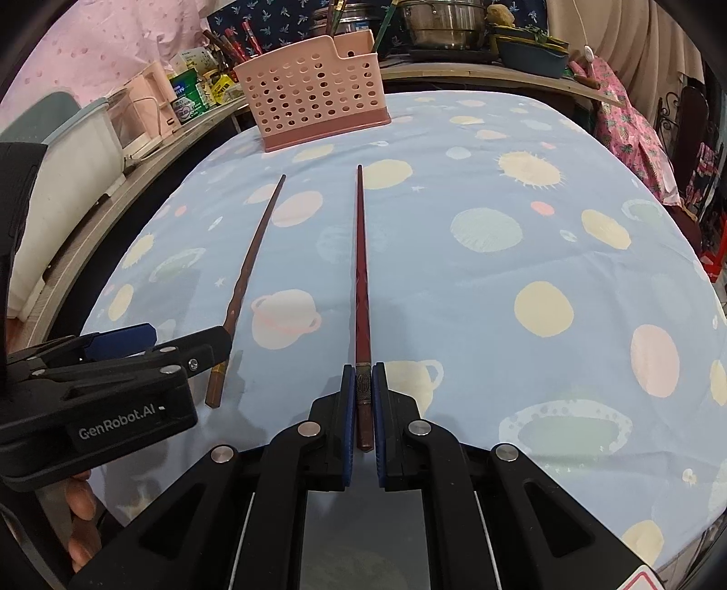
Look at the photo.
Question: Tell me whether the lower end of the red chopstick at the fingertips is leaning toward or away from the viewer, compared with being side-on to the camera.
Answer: toward the viewer

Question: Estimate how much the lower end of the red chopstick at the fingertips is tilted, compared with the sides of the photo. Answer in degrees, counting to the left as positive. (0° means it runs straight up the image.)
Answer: -1

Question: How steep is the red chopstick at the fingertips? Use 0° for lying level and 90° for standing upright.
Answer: 1°

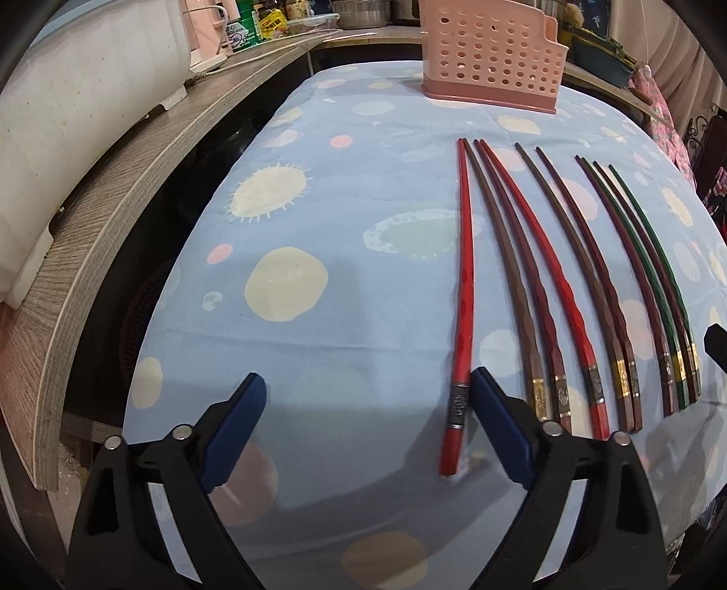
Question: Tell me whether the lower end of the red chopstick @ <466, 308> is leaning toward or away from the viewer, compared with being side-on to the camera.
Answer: toward the viewer

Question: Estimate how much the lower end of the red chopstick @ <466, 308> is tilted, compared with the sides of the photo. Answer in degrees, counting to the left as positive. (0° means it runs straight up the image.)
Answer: 2

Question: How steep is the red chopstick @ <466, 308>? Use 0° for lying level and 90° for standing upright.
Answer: 1°

